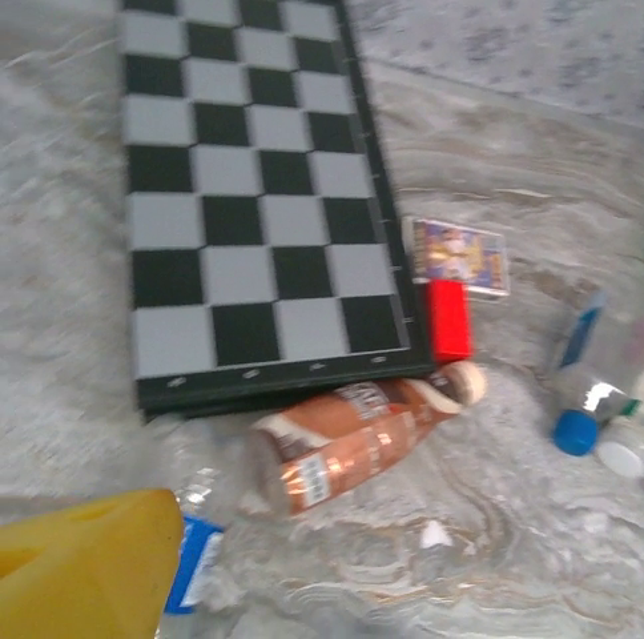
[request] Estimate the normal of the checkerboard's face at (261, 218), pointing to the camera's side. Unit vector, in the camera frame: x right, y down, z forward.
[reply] (0.18, -0.39, -0.90)
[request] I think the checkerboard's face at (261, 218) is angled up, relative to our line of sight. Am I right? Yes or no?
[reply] yes
